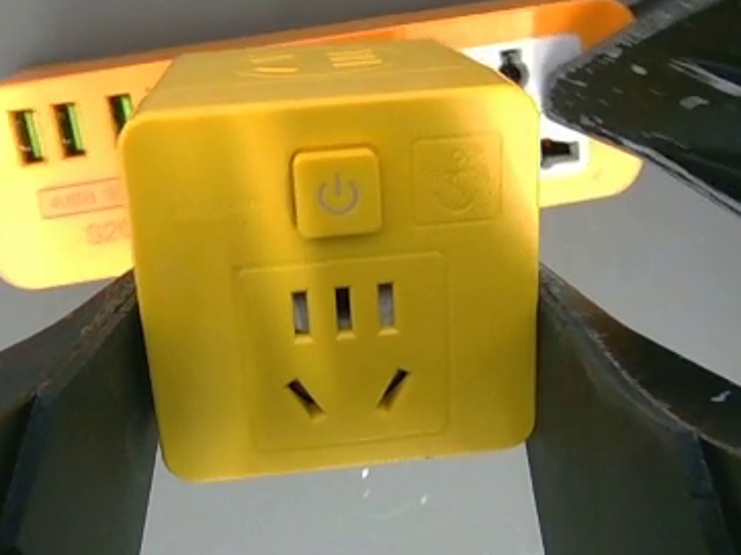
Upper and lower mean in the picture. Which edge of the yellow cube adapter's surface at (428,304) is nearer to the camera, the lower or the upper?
Upper
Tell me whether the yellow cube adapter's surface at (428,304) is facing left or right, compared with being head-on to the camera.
Right
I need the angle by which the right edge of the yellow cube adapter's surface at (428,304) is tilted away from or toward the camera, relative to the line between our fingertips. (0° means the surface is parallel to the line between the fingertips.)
Away by 6°
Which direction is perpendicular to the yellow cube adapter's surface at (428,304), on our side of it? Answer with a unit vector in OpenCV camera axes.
(0.13, 0.32, -0.94)
